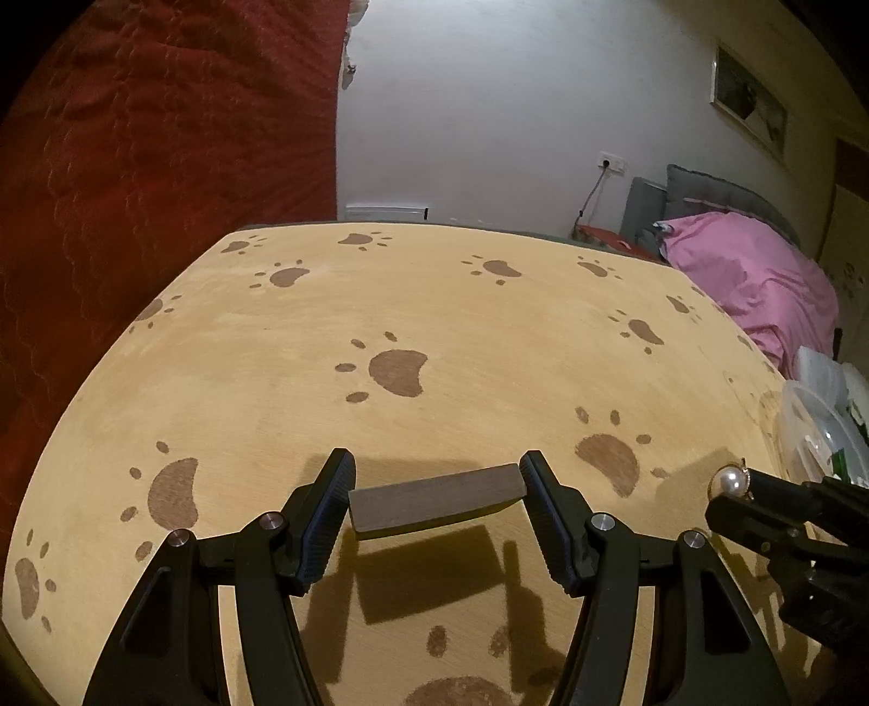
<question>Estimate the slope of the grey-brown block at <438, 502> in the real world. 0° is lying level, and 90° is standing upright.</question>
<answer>0 degrees</answer>
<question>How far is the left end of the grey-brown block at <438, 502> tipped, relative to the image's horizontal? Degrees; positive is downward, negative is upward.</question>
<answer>12</answer>
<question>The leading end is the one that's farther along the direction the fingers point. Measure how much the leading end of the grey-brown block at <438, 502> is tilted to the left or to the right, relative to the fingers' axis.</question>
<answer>74 degrees to the right</answer>
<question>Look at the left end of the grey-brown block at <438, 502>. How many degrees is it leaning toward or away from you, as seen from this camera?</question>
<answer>12 degrees toward me</answer>
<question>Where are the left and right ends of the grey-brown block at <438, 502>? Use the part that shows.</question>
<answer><351, 517> and <523, 481></answer>
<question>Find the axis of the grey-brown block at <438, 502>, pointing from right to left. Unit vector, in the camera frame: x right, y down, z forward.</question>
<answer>[-0.96, 0.10, -0.26]</answer>
